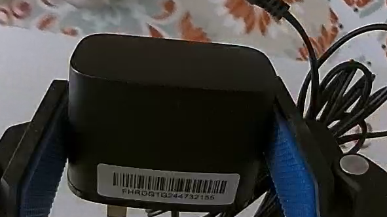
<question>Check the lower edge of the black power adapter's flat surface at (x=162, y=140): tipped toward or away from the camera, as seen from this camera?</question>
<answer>Away from the camera</answer>
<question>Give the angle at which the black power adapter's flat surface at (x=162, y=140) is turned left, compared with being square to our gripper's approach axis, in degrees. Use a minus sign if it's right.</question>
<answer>0</answer>
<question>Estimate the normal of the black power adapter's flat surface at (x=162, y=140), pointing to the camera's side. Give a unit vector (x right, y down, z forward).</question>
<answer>[0.07, 0.47, -0.88]</answer>
